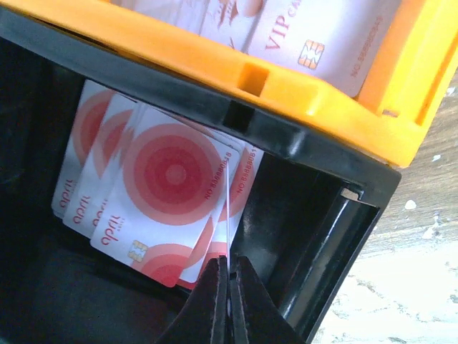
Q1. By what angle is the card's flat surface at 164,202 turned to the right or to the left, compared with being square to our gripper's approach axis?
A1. 9 degrees left

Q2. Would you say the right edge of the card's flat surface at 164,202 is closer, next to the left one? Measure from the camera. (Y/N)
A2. Y

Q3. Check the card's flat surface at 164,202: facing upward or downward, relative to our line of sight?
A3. down

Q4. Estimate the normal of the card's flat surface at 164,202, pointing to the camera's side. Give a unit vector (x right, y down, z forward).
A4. (-0.16, 0.11, -0.98)

